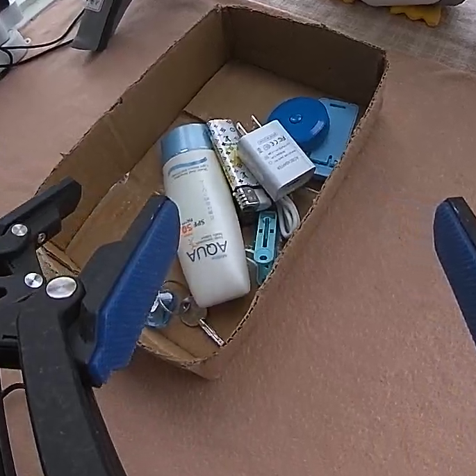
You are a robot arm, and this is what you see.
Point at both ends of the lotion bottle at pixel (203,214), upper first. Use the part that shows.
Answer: (185,124) and (225,303)
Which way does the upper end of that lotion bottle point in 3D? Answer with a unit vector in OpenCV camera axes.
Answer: [-0.23, -0.88, 0.42]
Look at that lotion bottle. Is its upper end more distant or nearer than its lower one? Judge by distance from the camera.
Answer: More distant
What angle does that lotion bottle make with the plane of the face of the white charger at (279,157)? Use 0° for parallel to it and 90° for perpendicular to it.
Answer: 7°
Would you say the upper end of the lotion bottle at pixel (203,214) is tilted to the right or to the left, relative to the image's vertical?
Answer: To the left
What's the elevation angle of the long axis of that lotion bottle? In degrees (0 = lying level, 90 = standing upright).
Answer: 0°
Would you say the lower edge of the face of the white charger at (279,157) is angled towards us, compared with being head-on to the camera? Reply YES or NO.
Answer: YES
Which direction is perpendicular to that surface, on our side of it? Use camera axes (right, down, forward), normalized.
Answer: [0.05, -0.33, -0.94]
